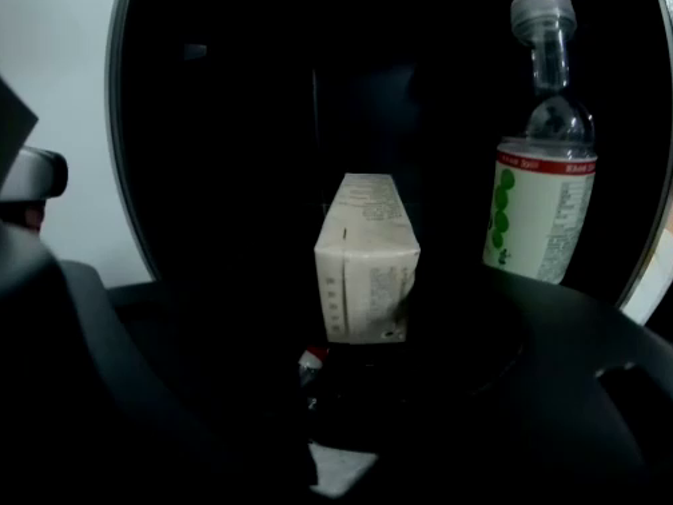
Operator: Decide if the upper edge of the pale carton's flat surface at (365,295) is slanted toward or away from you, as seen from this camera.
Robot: toward
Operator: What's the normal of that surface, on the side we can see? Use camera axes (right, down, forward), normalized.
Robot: x=-0.13, y=0.56, z=-0.82
